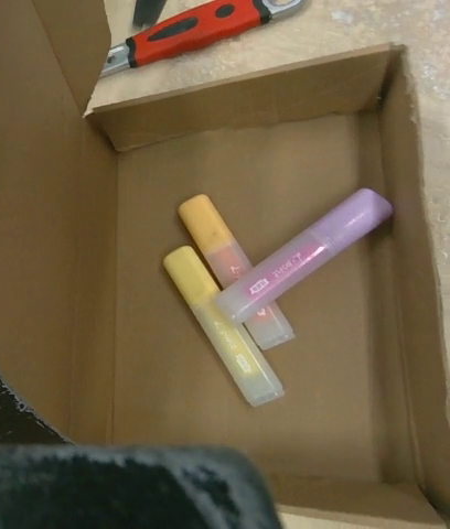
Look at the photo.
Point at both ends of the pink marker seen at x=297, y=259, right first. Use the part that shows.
x=381, y=196 and x=225, y=314
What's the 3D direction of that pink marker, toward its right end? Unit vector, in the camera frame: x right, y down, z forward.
x=0.75, y=-0.65, z=0.14
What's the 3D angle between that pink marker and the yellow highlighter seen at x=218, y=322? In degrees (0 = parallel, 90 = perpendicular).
80 degrees
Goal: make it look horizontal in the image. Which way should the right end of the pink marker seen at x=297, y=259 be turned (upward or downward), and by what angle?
turn it 37 degrees down
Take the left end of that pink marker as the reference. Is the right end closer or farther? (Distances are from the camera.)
farther
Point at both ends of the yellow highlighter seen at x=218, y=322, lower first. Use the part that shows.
x=269, y=401 and x=172, y=251
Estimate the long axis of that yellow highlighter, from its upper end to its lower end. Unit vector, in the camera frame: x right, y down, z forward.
x=0.52, y=0.84, z=-0.17
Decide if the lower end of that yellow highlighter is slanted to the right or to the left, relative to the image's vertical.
right
